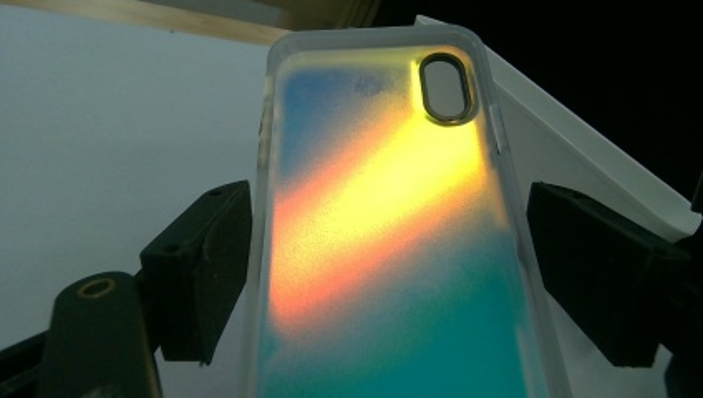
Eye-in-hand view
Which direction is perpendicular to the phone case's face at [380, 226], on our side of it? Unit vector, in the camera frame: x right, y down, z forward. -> x=0.00, y=-0.42, z=-0.91
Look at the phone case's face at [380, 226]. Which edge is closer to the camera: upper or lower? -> Lower.
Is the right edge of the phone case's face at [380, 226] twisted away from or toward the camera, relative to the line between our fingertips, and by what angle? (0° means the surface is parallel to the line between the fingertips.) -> 0°.
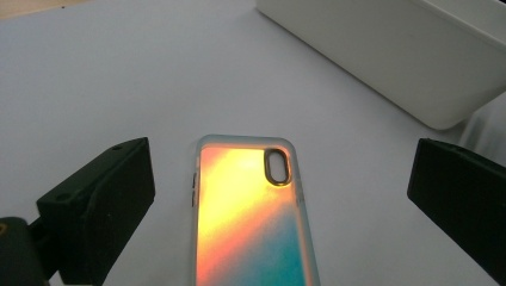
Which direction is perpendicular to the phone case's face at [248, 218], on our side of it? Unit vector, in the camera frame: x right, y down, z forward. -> x=0.20, y=-0.57, z=-0.80
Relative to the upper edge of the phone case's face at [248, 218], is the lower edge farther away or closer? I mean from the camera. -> Closer.
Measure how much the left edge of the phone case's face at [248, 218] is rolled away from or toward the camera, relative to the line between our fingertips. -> Toward by 12°.
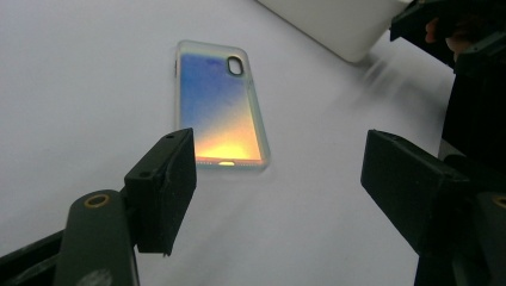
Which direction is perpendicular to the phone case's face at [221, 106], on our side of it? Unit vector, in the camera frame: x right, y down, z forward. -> x=0.30, y=-0.58, z=-0.75
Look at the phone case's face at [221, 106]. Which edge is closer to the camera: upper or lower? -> Lower.
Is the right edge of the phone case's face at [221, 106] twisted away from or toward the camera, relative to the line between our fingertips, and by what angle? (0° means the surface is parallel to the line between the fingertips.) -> Away by 18°.
